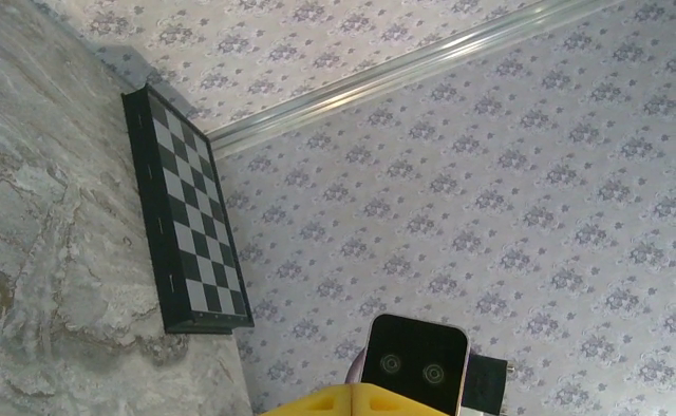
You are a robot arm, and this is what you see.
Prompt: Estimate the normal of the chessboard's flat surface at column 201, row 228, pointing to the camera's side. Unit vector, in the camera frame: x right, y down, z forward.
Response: x=0.93, y=-0.34, z=-0.11

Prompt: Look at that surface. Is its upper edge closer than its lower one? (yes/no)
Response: no

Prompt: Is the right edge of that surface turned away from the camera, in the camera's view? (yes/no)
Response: yes

